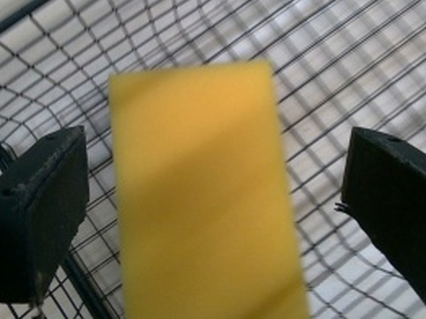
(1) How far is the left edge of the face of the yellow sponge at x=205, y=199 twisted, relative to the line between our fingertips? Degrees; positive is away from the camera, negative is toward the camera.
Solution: 0
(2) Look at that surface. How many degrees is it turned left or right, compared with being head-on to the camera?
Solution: right by 3 deg
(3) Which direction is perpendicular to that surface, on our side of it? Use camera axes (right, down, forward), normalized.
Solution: x=0.07, y=-0.10, z=-0.99
